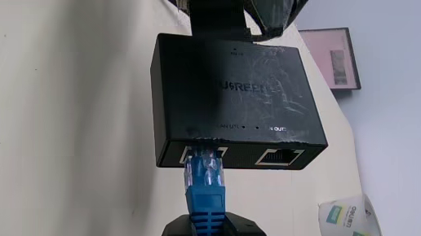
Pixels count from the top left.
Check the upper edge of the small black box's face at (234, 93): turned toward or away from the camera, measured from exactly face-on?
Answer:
away from the camera
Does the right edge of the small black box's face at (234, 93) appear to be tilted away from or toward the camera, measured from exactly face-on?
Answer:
away from the camera
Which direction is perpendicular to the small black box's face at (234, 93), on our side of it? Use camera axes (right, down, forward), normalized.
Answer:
[0.29, -0.59, -0.75]
